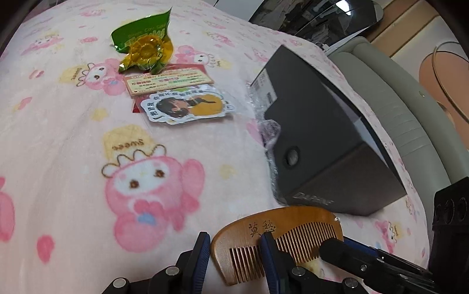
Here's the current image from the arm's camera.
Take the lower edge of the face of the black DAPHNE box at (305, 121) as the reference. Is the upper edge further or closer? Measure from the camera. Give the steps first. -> Normal (right, down, forward): [-0.86, -0.27, -0.43]
Result: further
